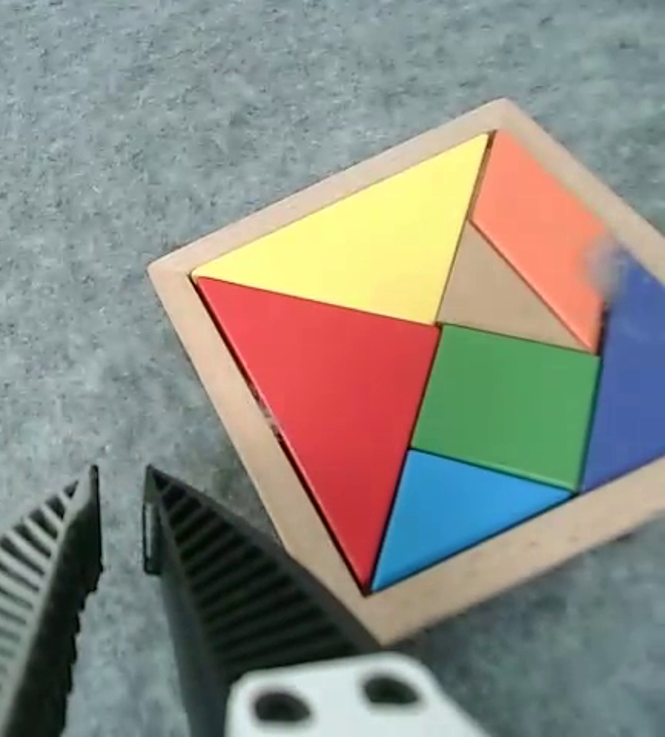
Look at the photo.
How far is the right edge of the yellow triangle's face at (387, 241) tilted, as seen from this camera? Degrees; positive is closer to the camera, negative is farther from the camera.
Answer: -4
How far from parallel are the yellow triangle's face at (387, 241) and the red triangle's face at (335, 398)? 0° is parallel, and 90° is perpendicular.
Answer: 2°
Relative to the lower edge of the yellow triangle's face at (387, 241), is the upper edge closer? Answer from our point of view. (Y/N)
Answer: N
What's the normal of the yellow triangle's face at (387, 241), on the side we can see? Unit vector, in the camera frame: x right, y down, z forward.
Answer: x=0.01, y=-0.43, z=-0.90
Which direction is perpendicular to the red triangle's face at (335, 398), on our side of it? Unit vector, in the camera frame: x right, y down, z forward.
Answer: x=0.02, y=-0.40, z=-0.92
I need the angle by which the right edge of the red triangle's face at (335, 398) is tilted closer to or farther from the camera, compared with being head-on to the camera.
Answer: farther by 2°
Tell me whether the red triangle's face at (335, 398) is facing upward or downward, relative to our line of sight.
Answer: up
